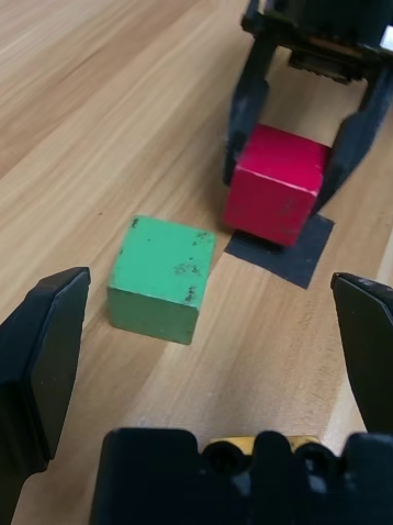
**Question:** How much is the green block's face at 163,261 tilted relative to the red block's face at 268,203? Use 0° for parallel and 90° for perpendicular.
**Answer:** 86°.

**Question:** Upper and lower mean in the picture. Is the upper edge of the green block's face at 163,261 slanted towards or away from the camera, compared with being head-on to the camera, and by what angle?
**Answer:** Away from the camera by 33°.

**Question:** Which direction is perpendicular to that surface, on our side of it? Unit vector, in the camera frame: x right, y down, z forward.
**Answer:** [0.09, -0.54, -0.83]

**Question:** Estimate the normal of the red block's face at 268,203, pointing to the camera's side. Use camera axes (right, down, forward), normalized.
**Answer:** [-0.39, 0.71, -0.59]

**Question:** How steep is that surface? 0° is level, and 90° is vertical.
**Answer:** 87°.

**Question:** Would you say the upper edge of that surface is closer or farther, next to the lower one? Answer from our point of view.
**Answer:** Closer.

